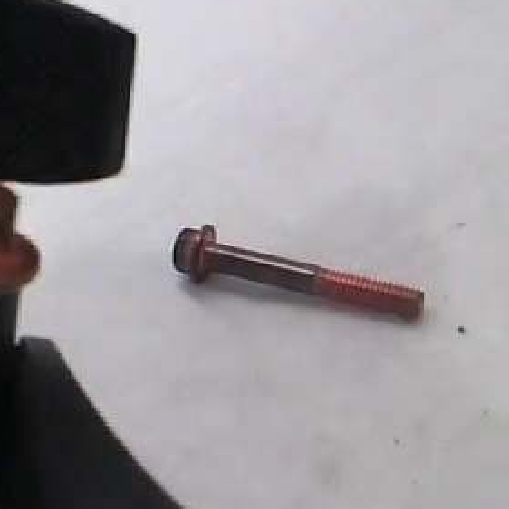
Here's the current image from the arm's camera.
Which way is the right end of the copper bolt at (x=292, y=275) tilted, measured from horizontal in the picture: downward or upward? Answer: Down.
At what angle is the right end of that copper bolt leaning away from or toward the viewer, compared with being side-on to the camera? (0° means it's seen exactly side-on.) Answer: 12 deg toward.
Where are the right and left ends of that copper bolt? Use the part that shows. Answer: (x=423, y=308) and (x=174, y=246)
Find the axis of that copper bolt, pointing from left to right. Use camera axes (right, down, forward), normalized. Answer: [0.94, 0.22, -0.24]
